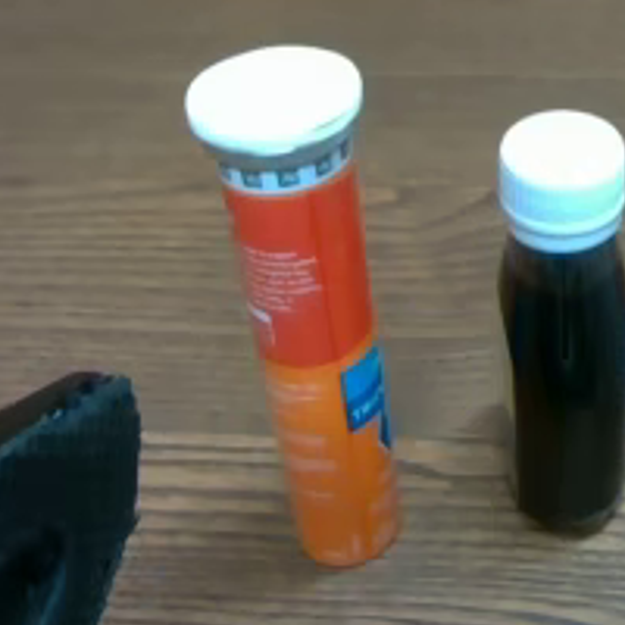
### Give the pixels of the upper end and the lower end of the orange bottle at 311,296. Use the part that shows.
269,48 and 357,563

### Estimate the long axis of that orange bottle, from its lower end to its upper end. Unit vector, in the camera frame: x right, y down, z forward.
(-0.14, -0.72, -0.68)

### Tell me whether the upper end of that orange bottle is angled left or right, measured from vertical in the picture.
left

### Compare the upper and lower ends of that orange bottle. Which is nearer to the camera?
upper

